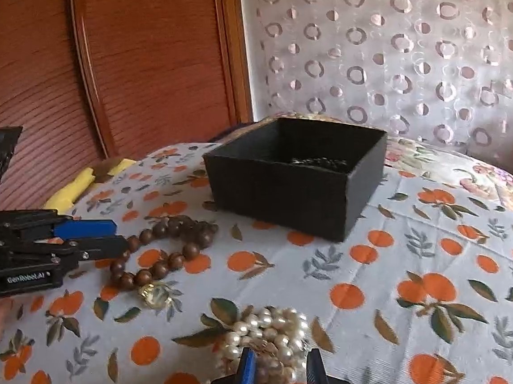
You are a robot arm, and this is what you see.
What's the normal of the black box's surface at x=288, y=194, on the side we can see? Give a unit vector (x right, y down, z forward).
(-0.55, 0.47, -0.69)

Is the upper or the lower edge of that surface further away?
Lower

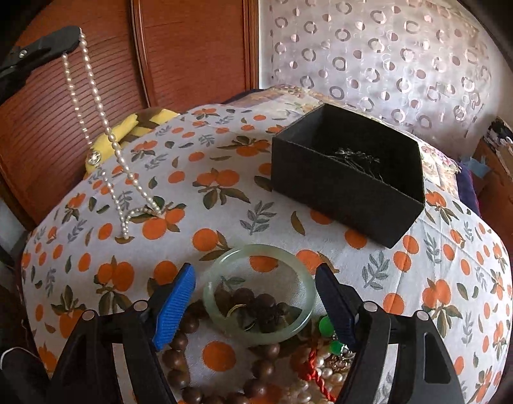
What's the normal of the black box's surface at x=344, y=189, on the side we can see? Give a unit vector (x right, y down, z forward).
(-0.59, 0.61, -0.53)

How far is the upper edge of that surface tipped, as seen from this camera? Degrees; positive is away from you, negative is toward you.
-36

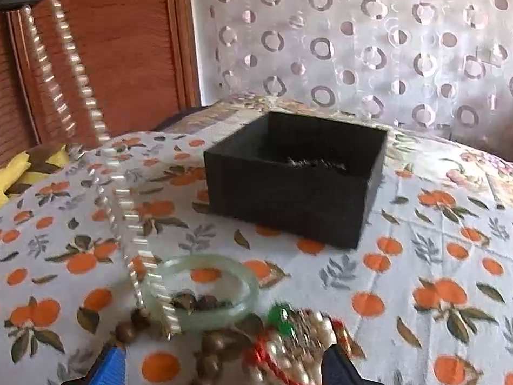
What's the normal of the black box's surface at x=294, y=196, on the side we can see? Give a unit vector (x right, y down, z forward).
(-0.44, 0.46, -0.77)

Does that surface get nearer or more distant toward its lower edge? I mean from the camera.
More distant

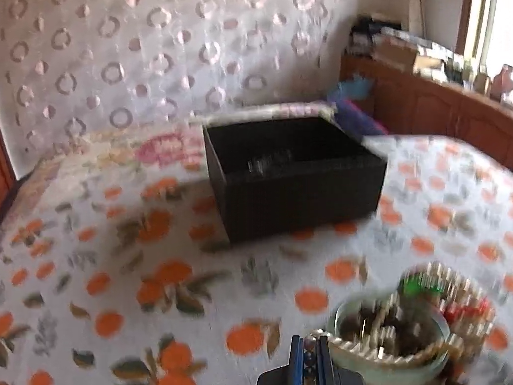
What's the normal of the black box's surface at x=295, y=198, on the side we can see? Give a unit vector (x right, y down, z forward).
(0.26, 0.50, -0.83)

